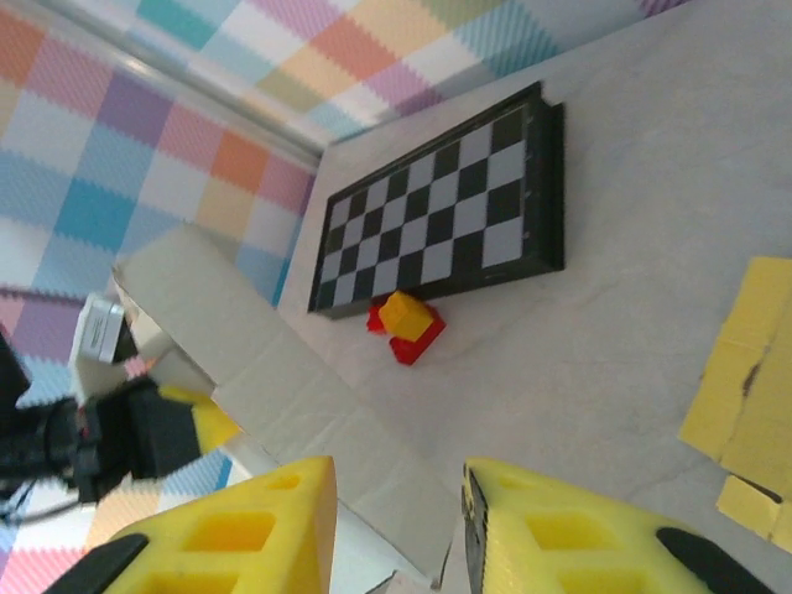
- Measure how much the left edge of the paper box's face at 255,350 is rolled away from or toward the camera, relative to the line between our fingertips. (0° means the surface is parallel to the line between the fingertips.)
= toward the camera by 21 degrees
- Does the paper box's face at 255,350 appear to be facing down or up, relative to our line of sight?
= up
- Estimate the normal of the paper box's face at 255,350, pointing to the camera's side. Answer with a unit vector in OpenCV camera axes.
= (0.36, -0.30, -0.88)
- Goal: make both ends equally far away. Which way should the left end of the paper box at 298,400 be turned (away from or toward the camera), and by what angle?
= turn it away from the camera by 5 degrees
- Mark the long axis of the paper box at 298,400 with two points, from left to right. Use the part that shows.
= 139,246 and 459,553
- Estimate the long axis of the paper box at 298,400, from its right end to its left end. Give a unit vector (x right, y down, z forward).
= (-0.71, -0.70, -0.07)
